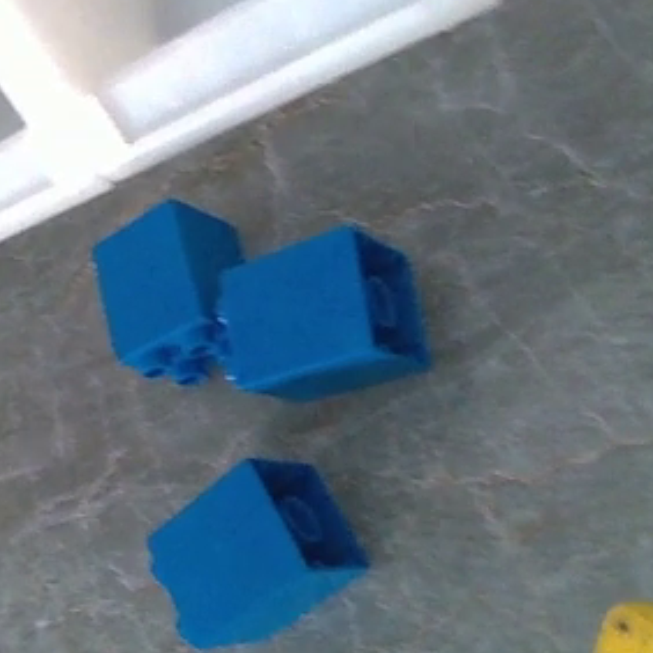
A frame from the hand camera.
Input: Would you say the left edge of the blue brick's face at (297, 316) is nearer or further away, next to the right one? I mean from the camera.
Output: Further away
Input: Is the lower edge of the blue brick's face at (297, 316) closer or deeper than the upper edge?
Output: Closer
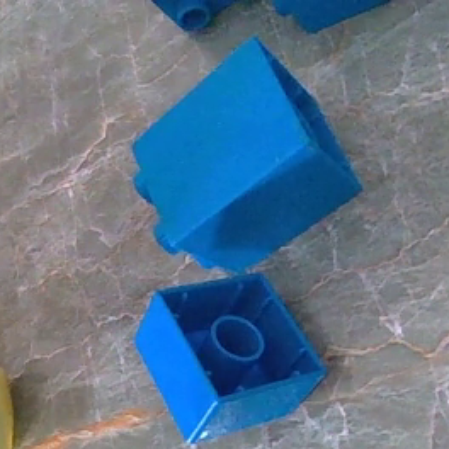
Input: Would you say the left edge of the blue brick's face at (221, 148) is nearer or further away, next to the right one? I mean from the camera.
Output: Further away
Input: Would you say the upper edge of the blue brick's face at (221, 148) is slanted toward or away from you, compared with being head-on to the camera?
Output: Away
